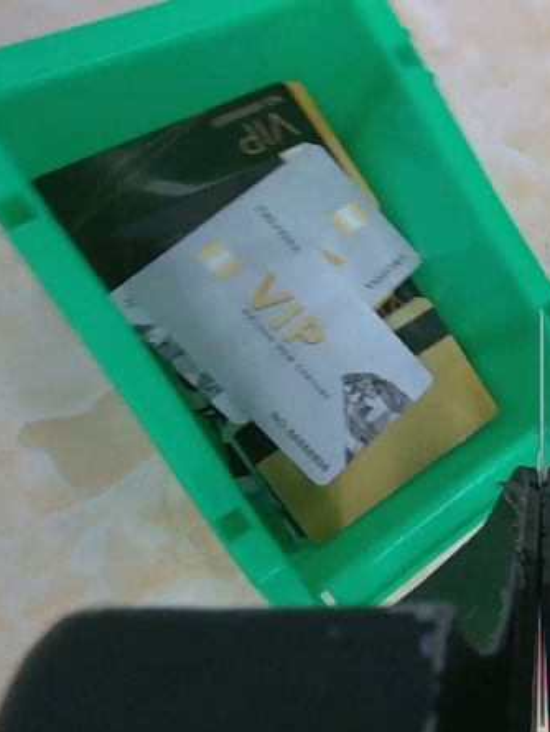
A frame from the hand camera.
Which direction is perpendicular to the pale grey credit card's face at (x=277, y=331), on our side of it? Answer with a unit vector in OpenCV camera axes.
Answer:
[0.11, -0.14, -0.98]
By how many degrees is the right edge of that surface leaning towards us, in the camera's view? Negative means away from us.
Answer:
-7
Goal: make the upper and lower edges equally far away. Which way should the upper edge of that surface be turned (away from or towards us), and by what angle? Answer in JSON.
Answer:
{"turn": "towards", "degrees": 11}
